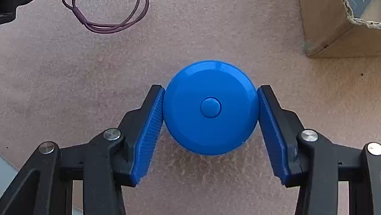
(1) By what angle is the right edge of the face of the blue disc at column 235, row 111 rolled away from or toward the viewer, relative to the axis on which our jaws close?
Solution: toward the viewer by 3 degrees
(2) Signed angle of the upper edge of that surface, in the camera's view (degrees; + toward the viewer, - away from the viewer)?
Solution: 3
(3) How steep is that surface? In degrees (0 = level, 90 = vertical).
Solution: 4 degrees
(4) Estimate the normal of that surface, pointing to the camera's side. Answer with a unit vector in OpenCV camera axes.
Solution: x=-0.13, y=0.03, z=-0.99
